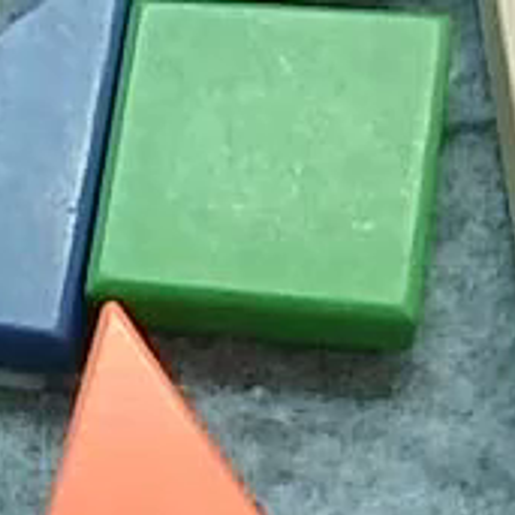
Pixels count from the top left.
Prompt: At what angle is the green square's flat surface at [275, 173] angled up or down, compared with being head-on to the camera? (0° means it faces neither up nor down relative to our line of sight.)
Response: up by 31 degrees

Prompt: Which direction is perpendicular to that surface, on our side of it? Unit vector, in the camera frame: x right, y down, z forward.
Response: (0.00, -0.47, -0.88)

